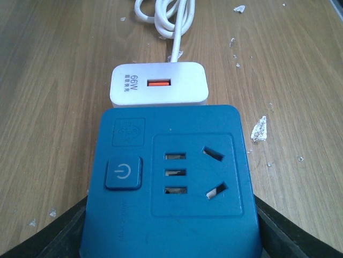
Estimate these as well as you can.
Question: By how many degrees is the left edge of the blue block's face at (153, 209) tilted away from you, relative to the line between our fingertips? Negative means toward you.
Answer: 2

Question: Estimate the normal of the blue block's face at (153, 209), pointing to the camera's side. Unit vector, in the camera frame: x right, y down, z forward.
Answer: x=-0.04, y=-0.41, z=-0.91

